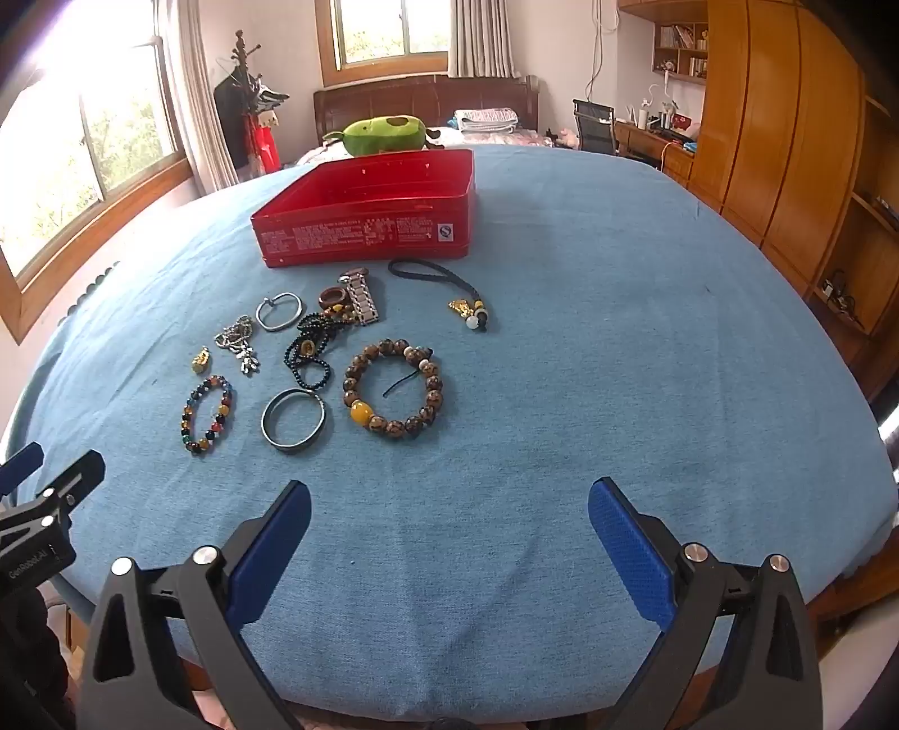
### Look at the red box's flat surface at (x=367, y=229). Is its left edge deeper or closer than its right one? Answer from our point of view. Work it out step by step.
Normal (right, down, forward): [-0.08, 0.72, -0.69]
Result: Deeper

